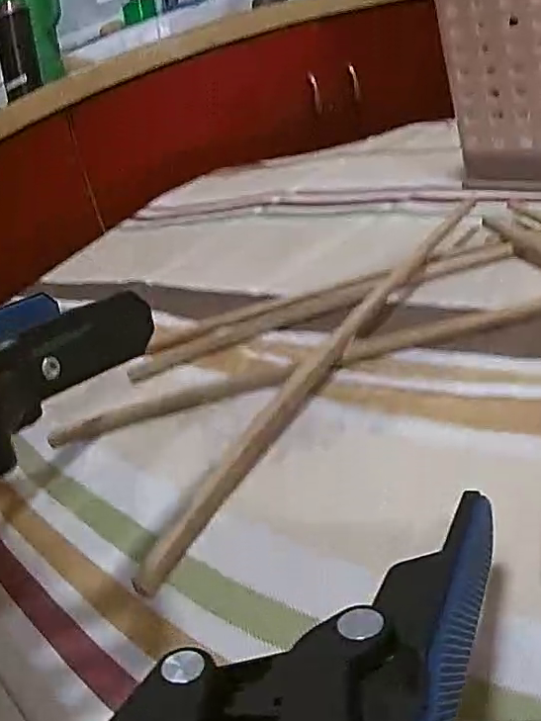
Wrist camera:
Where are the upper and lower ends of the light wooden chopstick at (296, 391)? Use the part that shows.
(473, 200) and (141, 594)
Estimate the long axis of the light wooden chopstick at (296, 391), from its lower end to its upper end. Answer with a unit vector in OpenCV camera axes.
(0.59, -0.60, 0.55)
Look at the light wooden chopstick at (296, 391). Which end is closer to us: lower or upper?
Lower.
